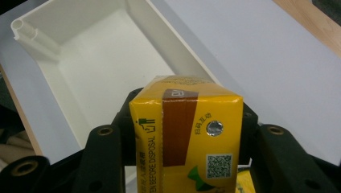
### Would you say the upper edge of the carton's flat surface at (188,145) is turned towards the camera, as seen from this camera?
yes

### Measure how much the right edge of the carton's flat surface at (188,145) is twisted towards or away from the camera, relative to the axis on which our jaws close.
towards the camera by 1°

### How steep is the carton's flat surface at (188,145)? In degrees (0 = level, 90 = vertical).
27°

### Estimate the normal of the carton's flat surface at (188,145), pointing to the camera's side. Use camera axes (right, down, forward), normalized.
[-0.01, 0.19, -0.98]

